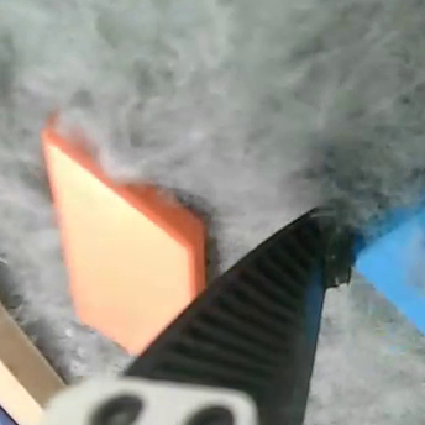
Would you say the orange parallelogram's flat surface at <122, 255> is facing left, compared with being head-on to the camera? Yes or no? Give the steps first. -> Normal (right, down, forward): x=-0.31, y=0.62, z=-0.72
Result: Yes
